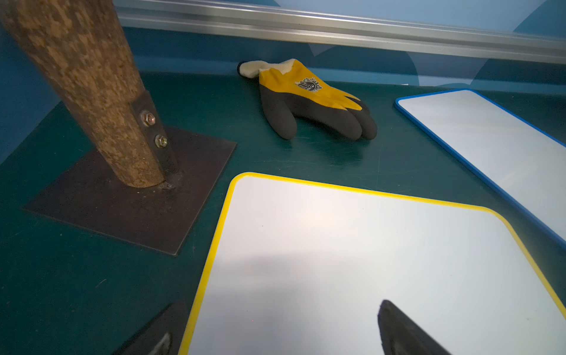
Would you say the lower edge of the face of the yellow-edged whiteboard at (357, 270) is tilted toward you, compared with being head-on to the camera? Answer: yes
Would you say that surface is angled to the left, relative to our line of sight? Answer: no
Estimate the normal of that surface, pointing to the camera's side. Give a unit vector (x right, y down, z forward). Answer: x=0.11, y=-0.65, z=-0.75
